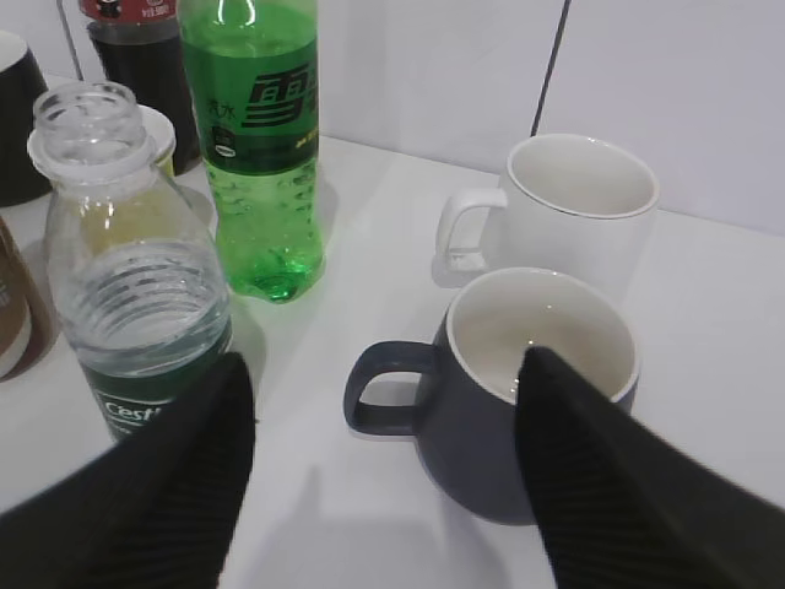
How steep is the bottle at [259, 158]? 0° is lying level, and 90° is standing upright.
88 degrees
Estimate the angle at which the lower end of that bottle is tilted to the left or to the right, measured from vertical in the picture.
Right by 7 degrees
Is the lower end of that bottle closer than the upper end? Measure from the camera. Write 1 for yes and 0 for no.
0
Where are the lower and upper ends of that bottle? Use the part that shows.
[276, 301] and [239, 0]
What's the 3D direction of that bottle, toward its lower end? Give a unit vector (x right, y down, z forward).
x=-0.05, y=0.69, z=0.72
